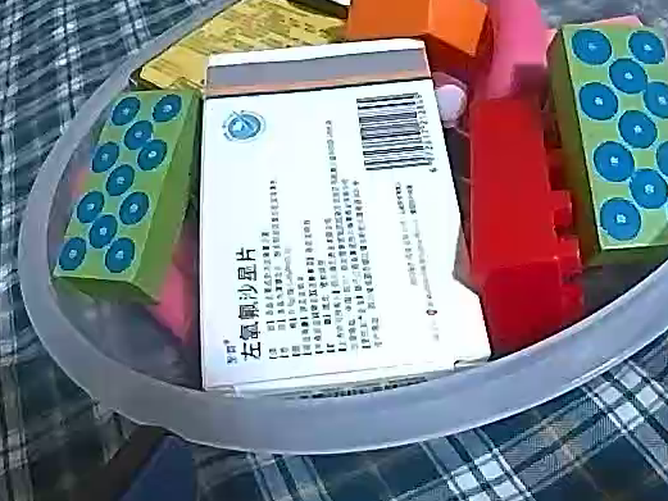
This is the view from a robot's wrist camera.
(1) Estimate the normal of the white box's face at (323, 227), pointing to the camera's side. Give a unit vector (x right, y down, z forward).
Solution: x=-0.06, y=-0.54, z=-0.84
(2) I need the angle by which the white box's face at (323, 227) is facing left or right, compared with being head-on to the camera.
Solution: 5° left.
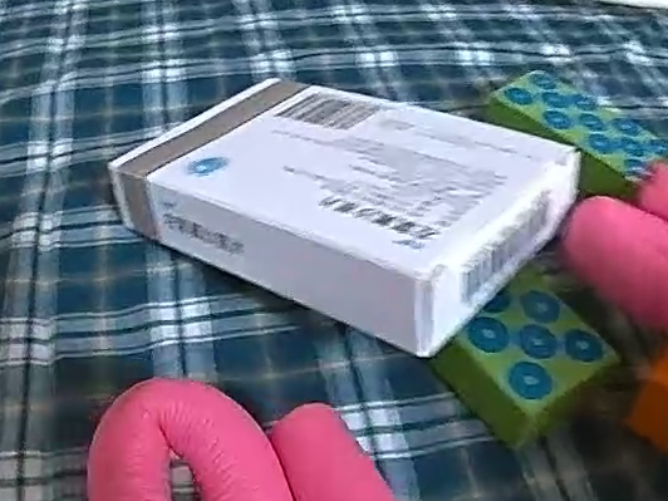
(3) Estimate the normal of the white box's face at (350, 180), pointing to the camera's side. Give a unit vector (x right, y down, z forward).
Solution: x=-0.12, y=-0.83, z=-0.54
